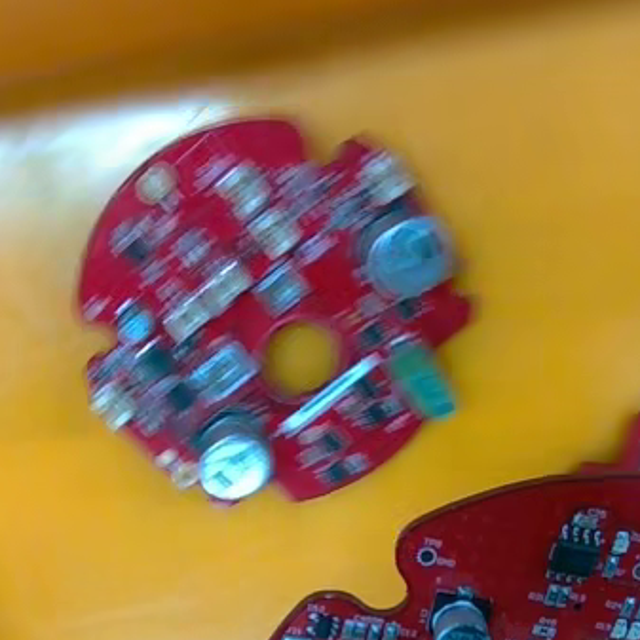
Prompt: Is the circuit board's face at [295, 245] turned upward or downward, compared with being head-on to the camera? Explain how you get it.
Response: Normal (right, down, forward): x=0.14, y=0.24, z=-0.96
Result: down

